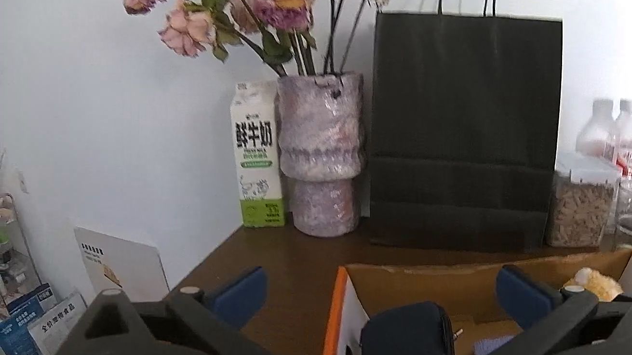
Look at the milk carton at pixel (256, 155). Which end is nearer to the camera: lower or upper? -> Upper
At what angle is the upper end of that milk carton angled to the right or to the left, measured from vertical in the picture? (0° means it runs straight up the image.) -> 6° left
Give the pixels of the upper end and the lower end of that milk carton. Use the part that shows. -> (251, 82) and (265, 228)
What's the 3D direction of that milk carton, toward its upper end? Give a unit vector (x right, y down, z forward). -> (-0.07, -0.96, -0.27)
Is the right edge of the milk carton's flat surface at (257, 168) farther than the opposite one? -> No
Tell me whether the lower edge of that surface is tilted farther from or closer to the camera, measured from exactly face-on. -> Farther
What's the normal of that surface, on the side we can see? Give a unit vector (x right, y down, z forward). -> (-0.08, 0.29, -0.96)
